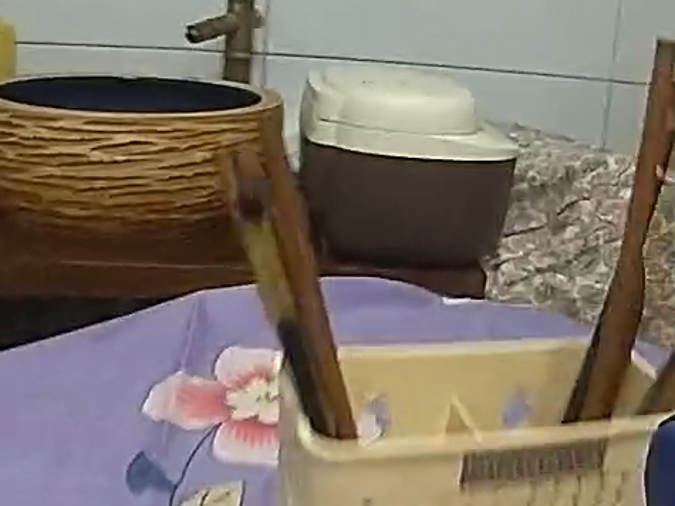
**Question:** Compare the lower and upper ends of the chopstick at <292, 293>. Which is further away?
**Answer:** lower

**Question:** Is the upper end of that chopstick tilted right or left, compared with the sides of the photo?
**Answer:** left

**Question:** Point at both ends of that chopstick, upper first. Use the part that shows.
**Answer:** <246, 142> and <338, 444>

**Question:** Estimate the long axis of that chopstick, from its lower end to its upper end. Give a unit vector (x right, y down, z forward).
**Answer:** x=-0.26, y=-0.91, z=-0.31

